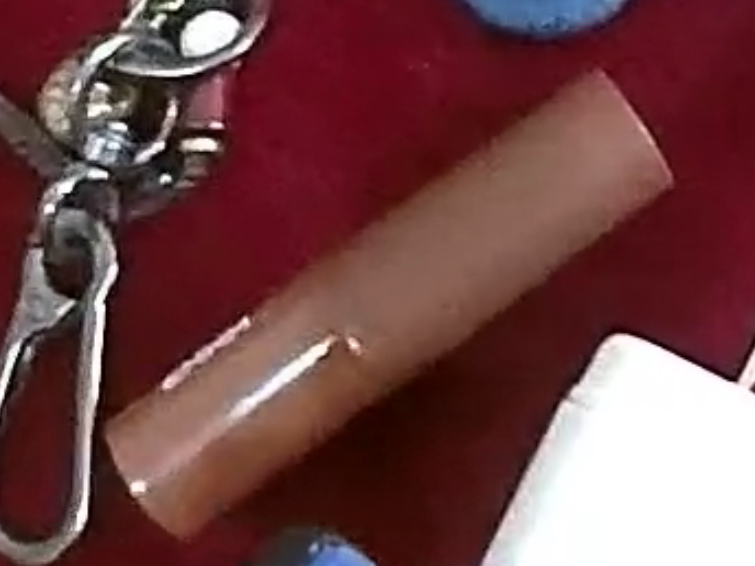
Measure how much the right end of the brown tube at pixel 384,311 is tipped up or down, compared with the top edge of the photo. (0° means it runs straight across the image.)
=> Up by 36°.
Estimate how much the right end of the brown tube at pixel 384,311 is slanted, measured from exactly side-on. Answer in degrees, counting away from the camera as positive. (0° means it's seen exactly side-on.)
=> -6
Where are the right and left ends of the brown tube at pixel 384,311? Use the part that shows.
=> 645,126 and 130,501
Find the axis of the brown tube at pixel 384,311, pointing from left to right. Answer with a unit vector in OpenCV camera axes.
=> (0.81, -0.57, -0.10)
